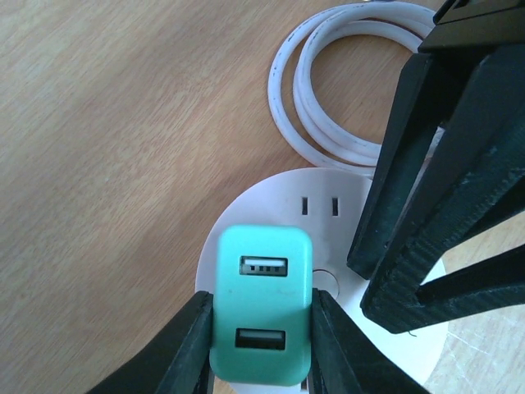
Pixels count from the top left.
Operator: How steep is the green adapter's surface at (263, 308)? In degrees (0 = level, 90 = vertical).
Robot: 3°.
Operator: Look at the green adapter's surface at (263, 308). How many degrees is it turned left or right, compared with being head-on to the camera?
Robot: 1° left.
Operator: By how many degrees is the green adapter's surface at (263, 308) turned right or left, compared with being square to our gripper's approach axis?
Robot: 1° left.
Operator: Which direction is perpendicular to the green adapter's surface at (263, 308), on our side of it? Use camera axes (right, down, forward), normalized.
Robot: (-0.02, -0.18, -0.98)
